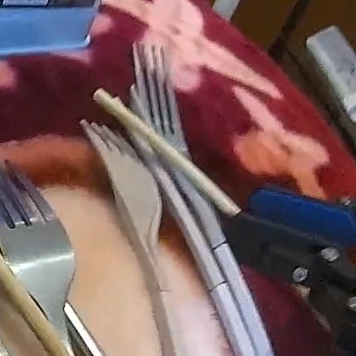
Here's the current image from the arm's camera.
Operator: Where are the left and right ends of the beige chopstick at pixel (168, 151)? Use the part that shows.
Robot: (95, 92) and (236, 216)
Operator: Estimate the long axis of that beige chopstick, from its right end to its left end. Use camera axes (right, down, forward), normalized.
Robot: [-0.76, -0.63, 0.15]
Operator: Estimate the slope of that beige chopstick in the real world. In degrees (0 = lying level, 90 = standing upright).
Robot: 4°
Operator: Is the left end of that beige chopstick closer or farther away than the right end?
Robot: Farther away
